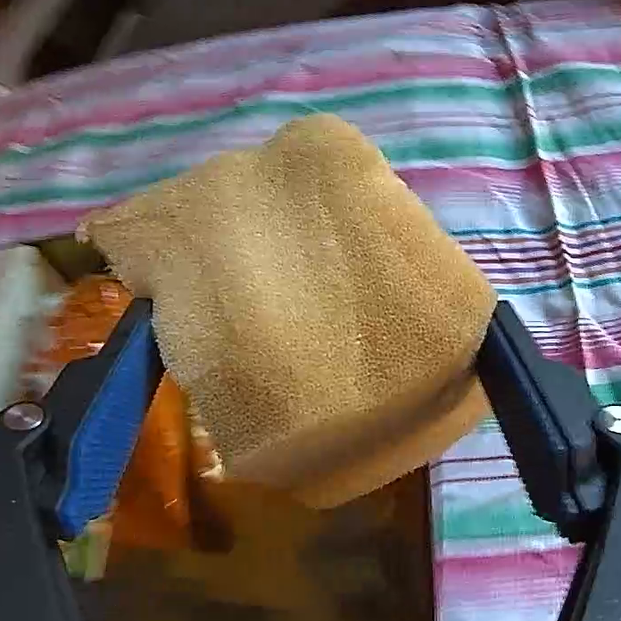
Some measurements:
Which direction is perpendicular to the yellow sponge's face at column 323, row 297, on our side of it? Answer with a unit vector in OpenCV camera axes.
[-0.08, -0.41, -0.91]

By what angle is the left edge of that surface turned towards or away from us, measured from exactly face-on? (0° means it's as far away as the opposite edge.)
Away from us by 4 degrees

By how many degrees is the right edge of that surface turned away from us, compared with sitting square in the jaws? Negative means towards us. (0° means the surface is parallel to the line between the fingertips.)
-4

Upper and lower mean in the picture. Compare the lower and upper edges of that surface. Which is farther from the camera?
The upper edge

